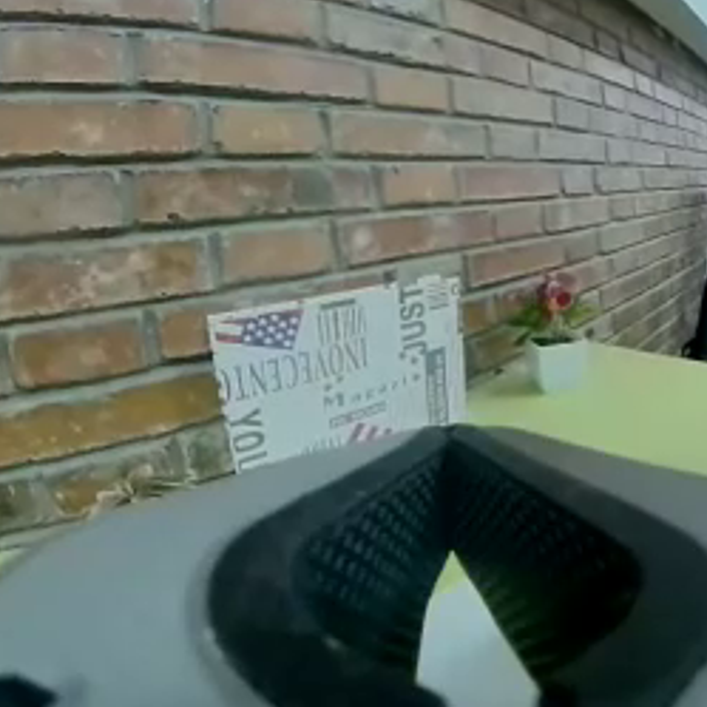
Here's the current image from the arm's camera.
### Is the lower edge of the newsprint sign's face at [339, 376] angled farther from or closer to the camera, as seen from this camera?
farther from the camera

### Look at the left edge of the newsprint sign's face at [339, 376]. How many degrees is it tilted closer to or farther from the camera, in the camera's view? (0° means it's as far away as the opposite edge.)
25° closer to the camera

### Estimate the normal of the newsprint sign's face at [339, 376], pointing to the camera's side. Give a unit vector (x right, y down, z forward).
(0.42, 0.26, -0.87)

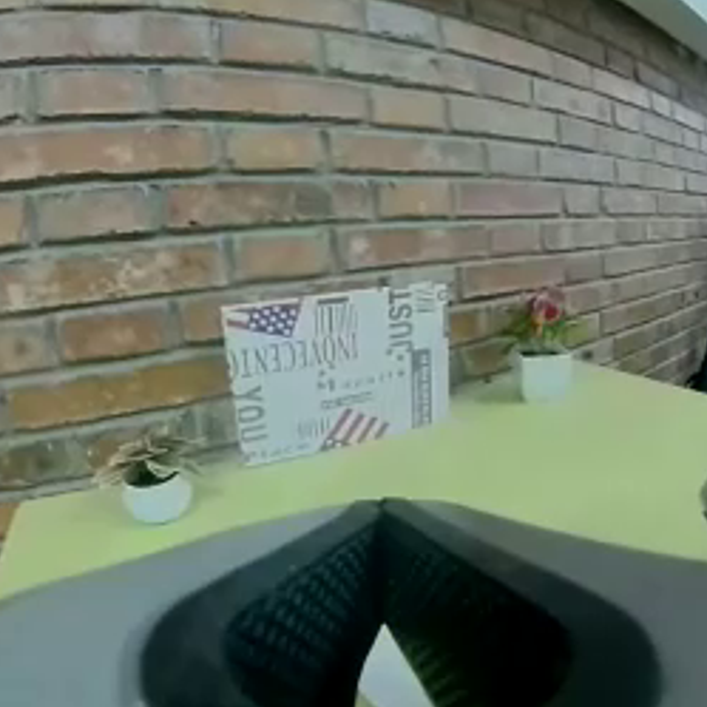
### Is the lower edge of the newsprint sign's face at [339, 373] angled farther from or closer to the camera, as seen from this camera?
farther from the camera

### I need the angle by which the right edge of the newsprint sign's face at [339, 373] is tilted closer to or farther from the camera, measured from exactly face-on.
21° farther from the camera

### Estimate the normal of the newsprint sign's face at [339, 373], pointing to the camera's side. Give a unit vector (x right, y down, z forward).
(0.37, 0.24, -0.90)

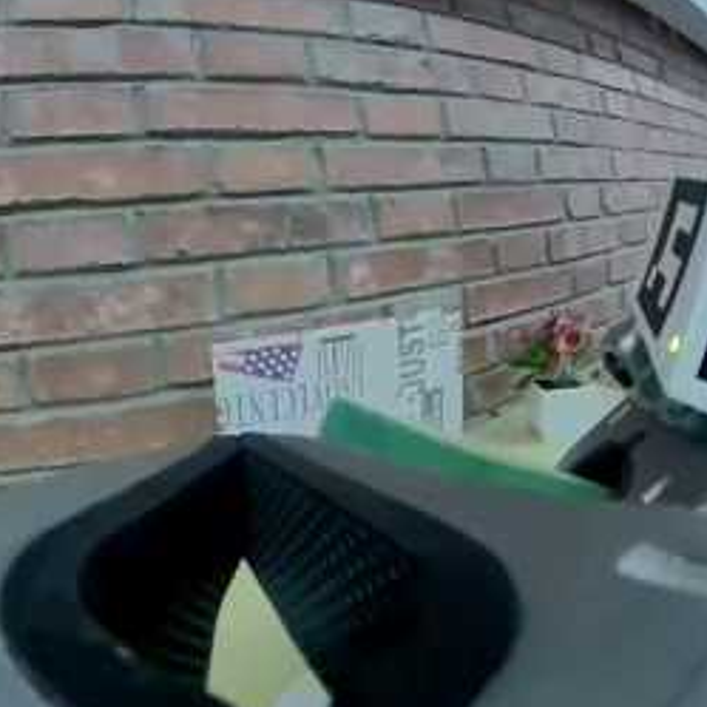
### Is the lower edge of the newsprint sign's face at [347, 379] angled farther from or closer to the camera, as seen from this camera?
farther from the camera

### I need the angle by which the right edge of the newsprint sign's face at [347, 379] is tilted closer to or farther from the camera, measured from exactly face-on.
28° farther from the camera

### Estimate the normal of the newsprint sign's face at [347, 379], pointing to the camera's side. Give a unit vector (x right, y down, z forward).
(0.46, 0.22, -0.86)

